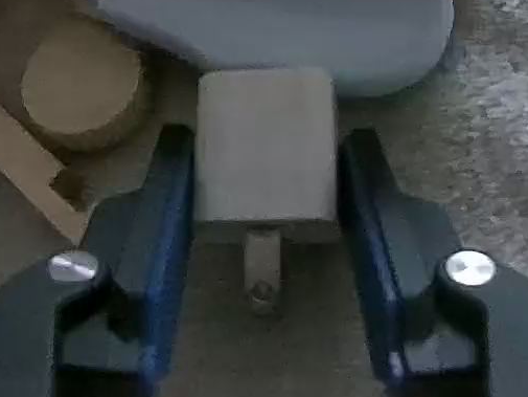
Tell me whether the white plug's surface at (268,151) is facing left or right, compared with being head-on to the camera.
left
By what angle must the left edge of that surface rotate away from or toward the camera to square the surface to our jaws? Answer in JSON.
{"turn": "toward", "degrees": 9}
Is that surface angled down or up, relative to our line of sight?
up
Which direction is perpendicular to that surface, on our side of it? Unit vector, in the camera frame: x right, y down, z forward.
x=-0.15, y=-0.25, z=-0.96
